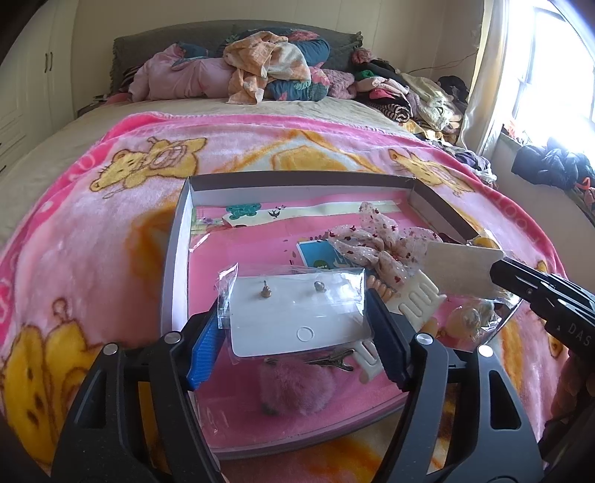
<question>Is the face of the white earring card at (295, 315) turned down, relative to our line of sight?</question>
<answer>No</answer>
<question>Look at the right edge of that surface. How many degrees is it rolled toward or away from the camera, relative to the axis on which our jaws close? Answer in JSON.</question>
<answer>{"direction": "away", "degrees": 6}</answer>
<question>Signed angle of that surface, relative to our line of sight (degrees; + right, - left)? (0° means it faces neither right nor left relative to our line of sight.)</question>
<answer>7</answer>
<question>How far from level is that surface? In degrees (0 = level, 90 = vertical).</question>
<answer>10 deg</answer>
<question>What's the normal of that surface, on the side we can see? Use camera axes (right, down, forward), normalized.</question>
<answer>[0.12, -0.60, -0.79]</answer>
